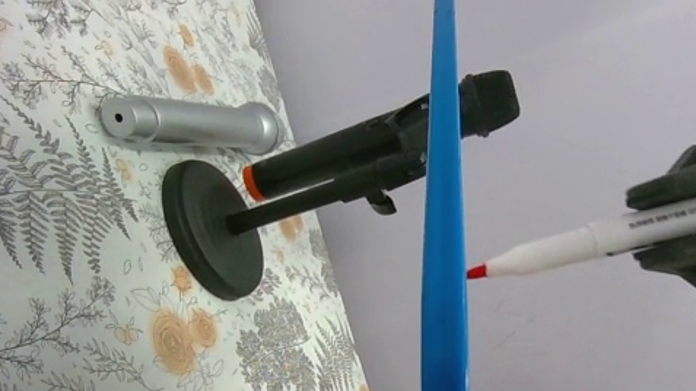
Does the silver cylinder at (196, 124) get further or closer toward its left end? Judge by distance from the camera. Closer
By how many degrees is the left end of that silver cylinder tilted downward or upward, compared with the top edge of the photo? Upward by 6 degrees
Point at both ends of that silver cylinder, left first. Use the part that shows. (101, 114) and (282, 132)
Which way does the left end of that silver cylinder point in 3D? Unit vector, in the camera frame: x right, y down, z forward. [-0.32, 0.06, -0.95]
